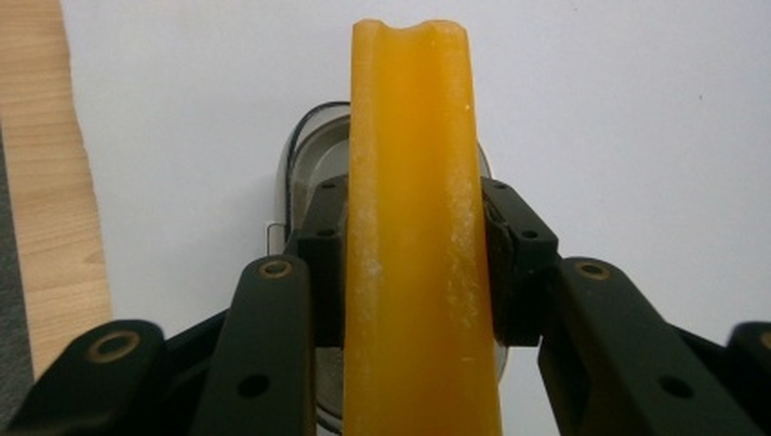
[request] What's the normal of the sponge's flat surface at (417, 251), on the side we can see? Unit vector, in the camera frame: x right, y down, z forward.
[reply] x=-0.01, y=-0.27, z=-0.96
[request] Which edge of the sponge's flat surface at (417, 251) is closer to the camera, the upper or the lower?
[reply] the lower edge
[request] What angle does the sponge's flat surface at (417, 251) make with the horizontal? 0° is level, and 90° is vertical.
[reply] 11°
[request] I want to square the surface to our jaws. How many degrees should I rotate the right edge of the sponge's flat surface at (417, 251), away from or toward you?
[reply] turn it 1° away from me
